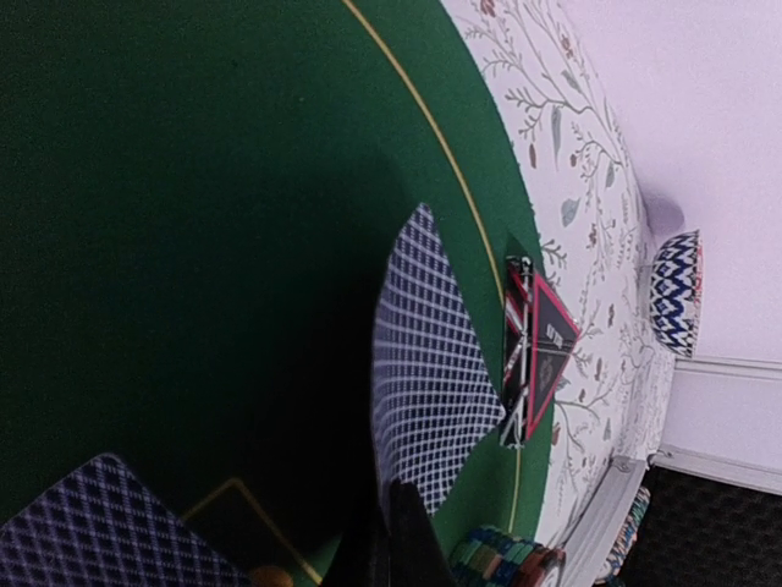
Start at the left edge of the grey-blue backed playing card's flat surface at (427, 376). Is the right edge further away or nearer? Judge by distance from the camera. Further away.
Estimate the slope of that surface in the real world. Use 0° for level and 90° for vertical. 3 degrees.
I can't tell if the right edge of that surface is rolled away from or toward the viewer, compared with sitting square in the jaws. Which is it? Away from the viewer.
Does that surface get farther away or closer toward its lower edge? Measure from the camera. Farther away.
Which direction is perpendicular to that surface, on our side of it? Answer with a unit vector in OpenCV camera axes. [0.73, 0.10, -0.67]
